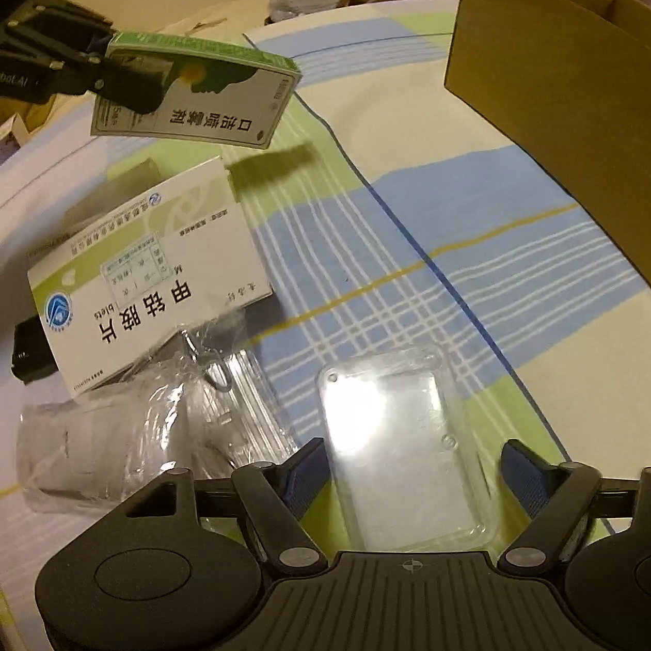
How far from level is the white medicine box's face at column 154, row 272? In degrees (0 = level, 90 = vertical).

32 deg

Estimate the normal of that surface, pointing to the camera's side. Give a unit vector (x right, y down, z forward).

(0.13, 0.07, -0.99)

